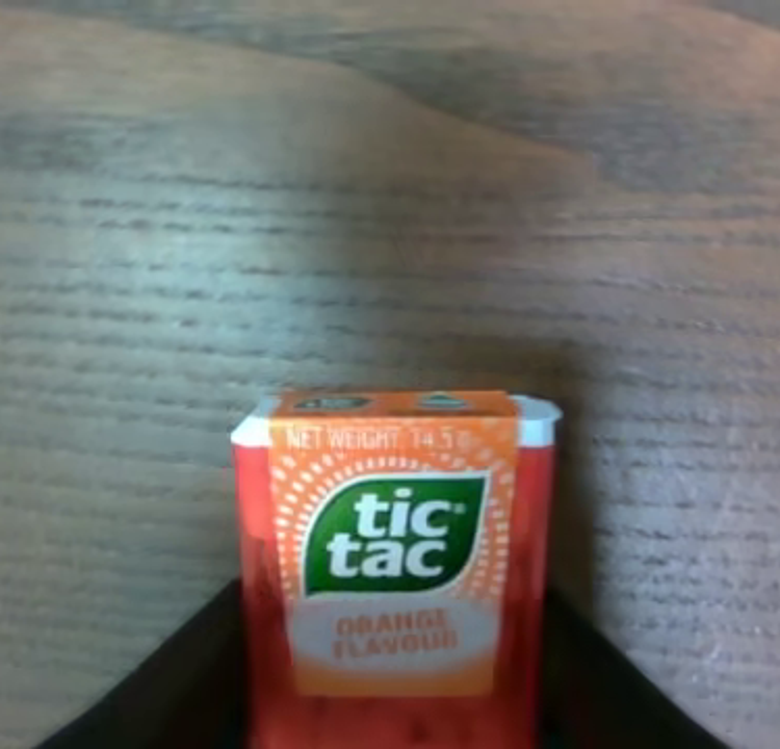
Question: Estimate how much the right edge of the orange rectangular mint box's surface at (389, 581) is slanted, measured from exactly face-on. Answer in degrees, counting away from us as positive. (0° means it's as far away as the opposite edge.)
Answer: 1

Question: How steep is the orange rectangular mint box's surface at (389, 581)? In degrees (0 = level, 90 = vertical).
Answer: 1 degree.

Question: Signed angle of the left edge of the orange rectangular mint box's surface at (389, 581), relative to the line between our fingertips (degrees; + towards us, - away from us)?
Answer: 4

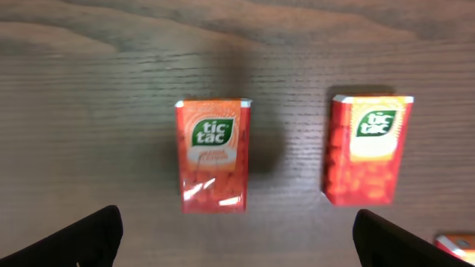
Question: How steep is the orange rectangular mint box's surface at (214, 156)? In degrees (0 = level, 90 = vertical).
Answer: 2 degrees.

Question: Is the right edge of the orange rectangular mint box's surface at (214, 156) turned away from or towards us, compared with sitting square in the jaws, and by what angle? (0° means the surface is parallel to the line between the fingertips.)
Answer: 7 degrees away.

